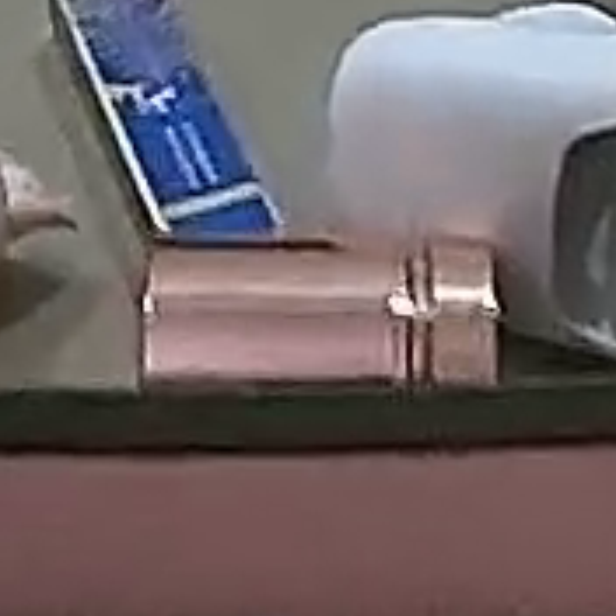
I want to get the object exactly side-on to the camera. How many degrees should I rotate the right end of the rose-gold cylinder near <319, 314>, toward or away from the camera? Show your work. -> Ends: right <499, 310>; left <138, 314>
Axis, left to right (right, down, forward): x=1.00, y=0.00, z=-0.02
Result: turn it 1° away from the camera
